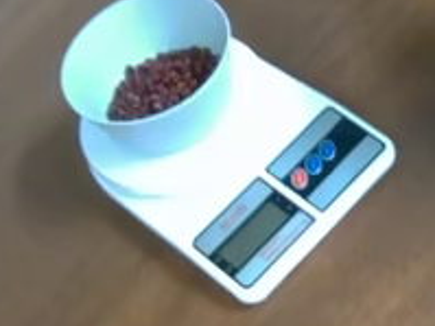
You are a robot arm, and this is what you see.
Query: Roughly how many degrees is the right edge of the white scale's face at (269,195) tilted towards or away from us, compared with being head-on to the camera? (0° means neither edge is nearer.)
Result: Towards us by 12 degrees
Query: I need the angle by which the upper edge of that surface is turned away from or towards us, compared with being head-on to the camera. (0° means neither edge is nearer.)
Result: Away from us by 33 degrees
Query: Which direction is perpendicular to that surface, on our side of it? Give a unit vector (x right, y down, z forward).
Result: x=-0.24, y=-0.56, z=-0.79
